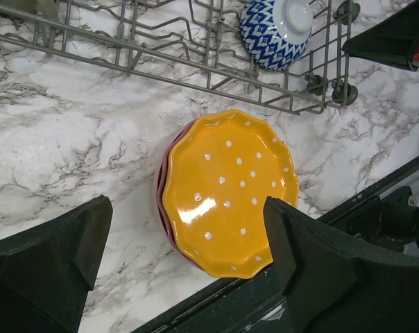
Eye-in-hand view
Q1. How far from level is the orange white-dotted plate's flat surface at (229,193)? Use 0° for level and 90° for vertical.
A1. 7 deg

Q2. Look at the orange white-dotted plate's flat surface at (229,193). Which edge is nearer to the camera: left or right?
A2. Left

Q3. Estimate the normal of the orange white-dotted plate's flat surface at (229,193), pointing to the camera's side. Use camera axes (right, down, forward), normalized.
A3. x=0.54, y=-0.08, z=-0.84

